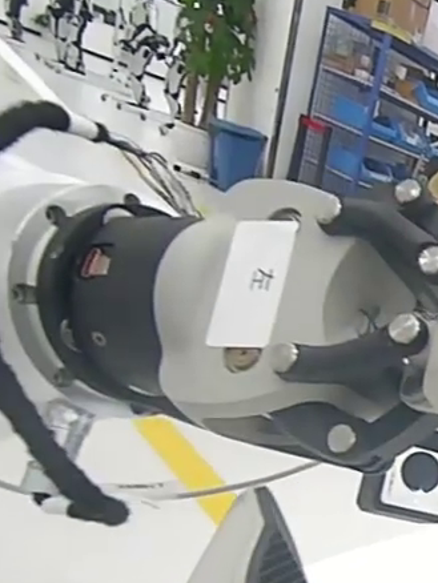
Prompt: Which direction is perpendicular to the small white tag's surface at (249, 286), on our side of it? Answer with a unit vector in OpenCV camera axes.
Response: x=-0.59, y=-0.45, z=-0.67

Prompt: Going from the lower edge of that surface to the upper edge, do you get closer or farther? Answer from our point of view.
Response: farther

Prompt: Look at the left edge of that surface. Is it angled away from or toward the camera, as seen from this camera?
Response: away from the camera

